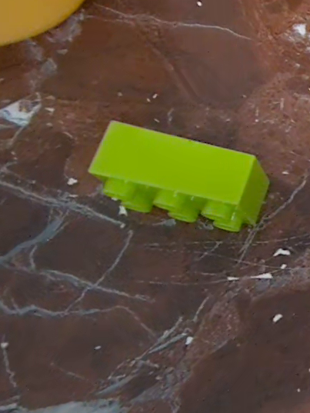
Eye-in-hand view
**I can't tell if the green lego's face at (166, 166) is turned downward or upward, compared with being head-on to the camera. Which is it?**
Up

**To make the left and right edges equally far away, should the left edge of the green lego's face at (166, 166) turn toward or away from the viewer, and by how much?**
Turn it toward the viewer by 17 degrees

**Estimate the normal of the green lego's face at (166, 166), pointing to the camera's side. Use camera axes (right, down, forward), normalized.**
[-0.30, -0.26, -0.92]

